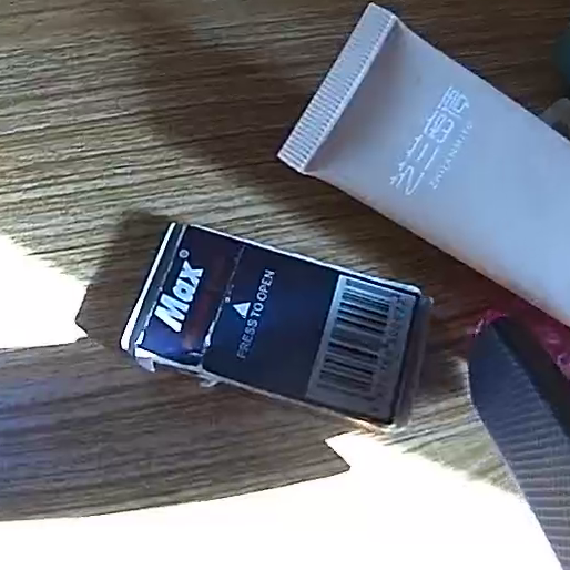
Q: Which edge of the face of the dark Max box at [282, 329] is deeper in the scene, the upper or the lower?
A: upper
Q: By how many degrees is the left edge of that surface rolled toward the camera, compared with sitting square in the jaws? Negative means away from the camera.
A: 0
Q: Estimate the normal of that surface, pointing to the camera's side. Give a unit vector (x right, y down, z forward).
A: [0.12, -0.37, -0.92]
